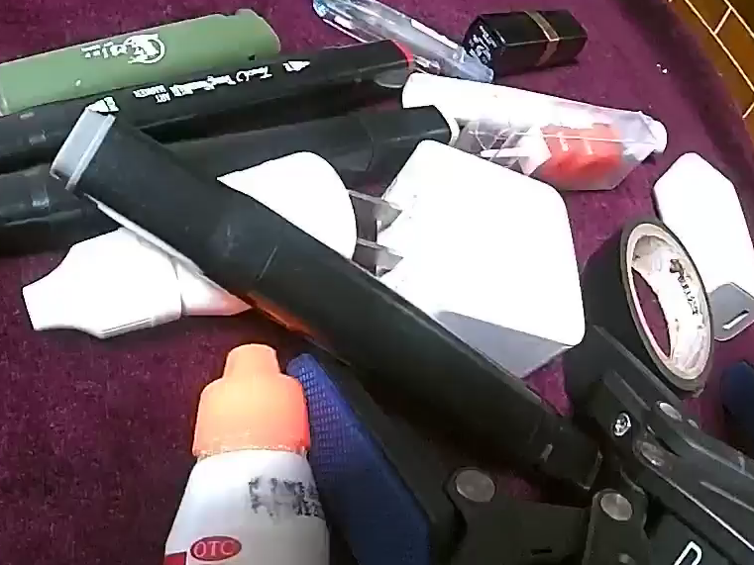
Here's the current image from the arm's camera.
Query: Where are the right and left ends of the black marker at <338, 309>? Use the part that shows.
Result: <589, 489> and <67, 134>
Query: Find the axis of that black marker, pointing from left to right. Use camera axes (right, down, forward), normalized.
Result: (0.77, 0.52, 0.38)
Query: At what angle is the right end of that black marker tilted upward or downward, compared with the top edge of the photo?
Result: 34 degrees downward.
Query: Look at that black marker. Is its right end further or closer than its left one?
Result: Further.
